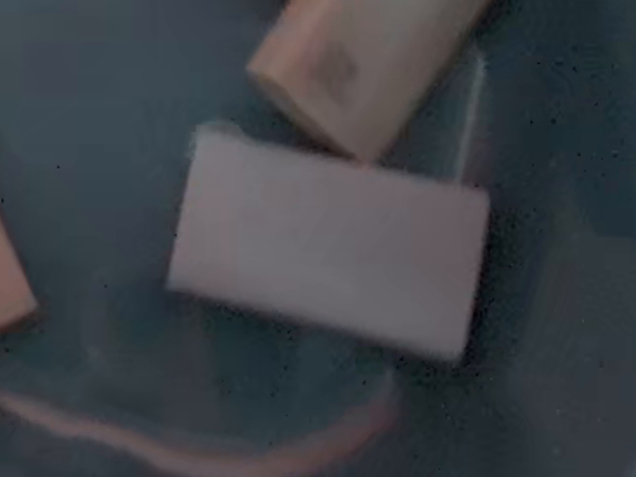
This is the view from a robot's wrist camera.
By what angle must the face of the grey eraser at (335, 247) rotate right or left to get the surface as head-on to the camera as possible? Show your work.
Normal (right, down, forward): (0.10, -0.09, -0.99)
Result: turn it left by 7 deg
